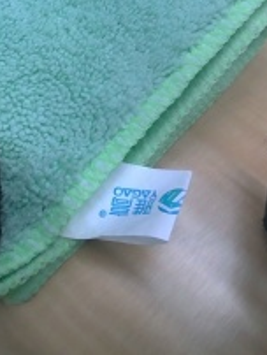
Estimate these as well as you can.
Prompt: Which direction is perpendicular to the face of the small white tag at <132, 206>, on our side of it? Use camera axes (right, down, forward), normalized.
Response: x=0.08, y=-0.18, z=-0.98

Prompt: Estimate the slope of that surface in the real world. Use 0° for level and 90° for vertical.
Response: 11°

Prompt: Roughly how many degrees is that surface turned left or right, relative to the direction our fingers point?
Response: 1° left

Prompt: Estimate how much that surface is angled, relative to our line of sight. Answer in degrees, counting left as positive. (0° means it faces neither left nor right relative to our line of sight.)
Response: -4

